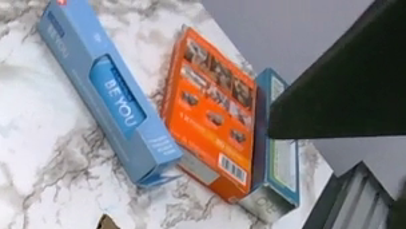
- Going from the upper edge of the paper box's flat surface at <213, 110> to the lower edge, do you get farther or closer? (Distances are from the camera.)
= closer
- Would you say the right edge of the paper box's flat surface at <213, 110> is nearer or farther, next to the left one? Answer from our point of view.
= farther
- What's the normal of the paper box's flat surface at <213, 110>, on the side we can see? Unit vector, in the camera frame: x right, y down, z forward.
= x=0.64, y=-0.59, z=-0.49
